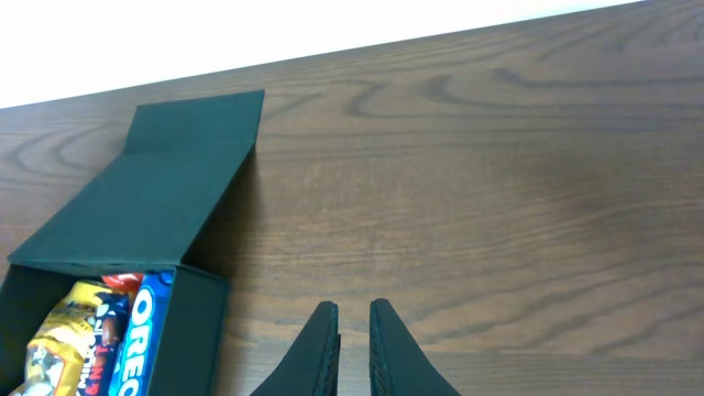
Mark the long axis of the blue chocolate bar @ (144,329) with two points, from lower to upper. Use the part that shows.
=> (127,395) and (159,270)
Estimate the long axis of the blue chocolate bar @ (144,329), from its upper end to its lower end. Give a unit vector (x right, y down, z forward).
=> (-0.01, 0.89, -0.46)
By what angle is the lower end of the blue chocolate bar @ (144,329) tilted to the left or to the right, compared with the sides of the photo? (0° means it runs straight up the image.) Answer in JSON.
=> {"direction": "left", "degrees": 14}
